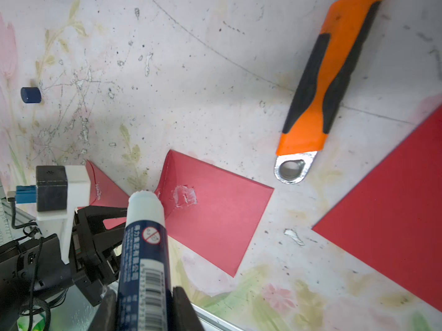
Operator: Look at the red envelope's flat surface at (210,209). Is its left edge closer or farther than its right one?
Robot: Farther.
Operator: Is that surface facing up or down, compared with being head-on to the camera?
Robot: Down.
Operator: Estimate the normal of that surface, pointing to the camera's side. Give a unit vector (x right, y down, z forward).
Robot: (-0.31, 0.25, -0.92)
